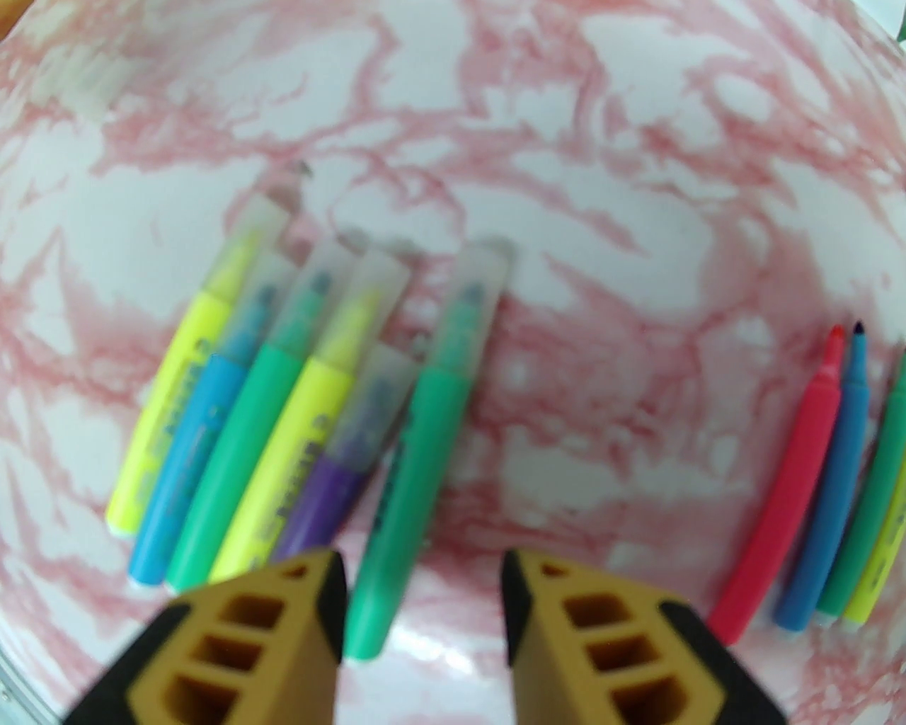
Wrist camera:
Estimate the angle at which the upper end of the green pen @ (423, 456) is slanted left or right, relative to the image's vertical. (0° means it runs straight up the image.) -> right by 17°
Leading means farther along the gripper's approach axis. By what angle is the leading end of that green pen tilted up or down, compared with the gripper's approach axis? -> up by 53°
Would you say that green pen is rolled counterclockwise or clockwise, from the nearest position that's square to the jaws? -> clockwise
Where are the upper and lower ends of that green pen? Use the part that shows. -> (486, 243) and (356, 659)
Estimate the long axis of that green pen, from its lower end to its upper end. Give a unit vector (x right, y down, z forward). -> x=0.28, y=-0.95, z=0.14
